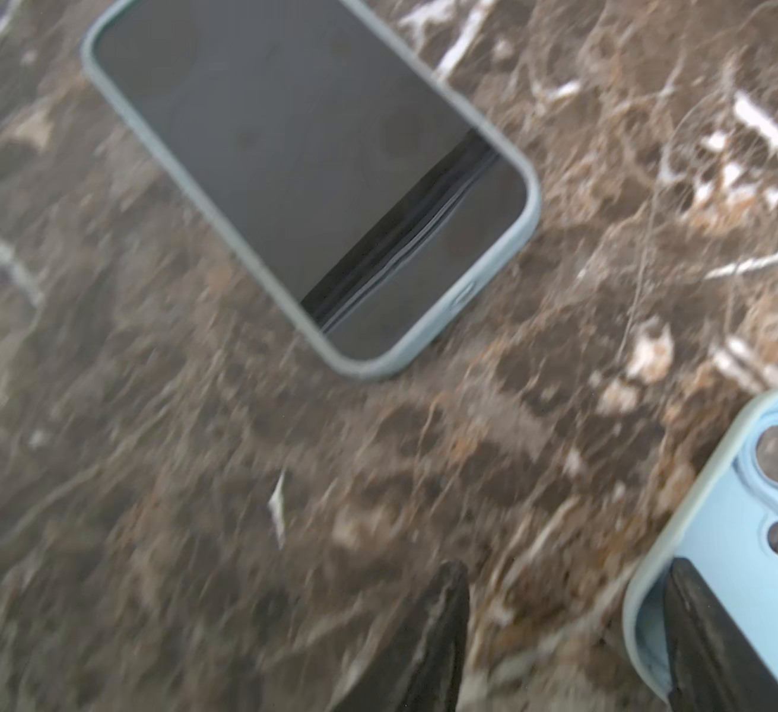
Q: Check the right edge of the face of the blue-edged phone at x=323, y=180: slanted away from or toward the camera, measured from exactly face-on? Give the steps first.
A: Normal (right, down, forward): [-0.46, -0.17, -0.87]
Result: Toward the camera
